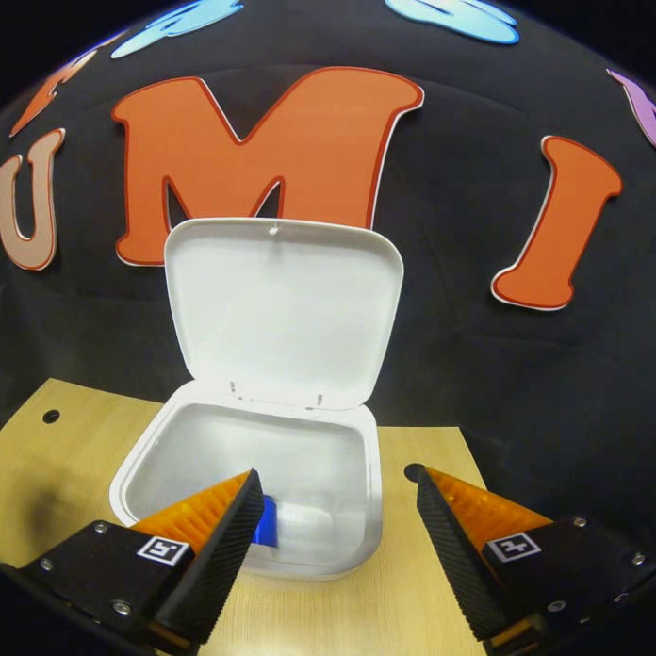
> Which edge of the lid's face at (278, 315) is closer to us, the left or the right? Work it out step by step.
Normal (right, down, forward): [-0.08, 0.53, -0.84]
Result: The right edge
